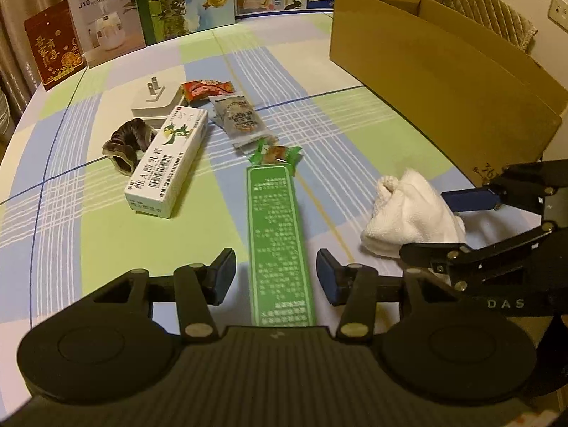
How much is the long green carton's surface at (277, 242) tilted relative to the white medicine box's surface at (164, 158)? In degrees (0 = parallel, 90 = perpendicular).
11 deg
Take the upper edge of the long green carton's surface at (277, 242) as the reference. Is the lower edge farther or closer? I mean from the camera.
closer
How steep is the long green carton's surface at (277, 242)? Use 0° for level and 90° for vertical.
4 deg
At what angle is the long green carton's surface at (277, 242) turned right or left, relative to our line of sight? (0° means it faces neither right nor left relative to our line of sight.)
2 deg left
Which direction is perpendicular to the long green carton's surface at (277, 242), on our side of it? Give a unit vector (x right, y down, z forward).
x=-0.01, y=-0.57, z=-0.82
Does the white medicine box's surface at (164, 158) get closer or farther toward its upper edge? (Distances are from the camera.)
farther
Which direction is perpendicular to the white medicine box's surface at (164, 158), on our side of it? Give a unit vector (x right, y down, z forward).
x=0.19, y=-0.54, z=-0.82
